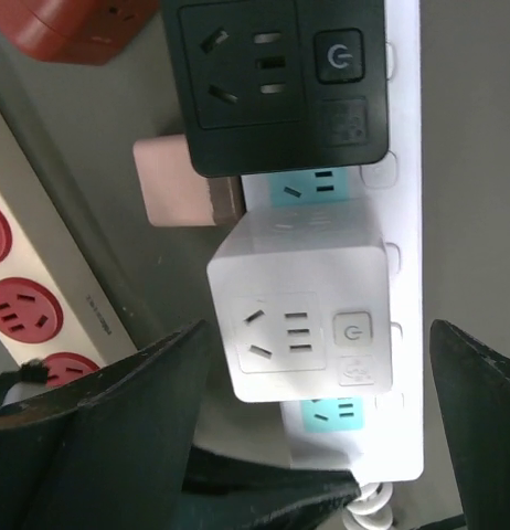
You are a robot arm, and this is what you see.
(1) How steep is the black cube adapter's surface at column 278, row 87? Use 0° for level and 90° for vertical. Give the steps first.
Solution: Normal (right, down, forward): (-0.13, 0.41, -0.91)
Up: (-0.15, 0.39, -0.91)
Result: 2°.
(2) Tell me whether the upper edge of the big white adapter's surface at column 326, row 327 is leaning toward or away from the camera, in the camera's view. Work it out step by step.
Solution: Normal (right, down, forward): (-0.15, 0.37, -0.92)
Result: Toward the camera.
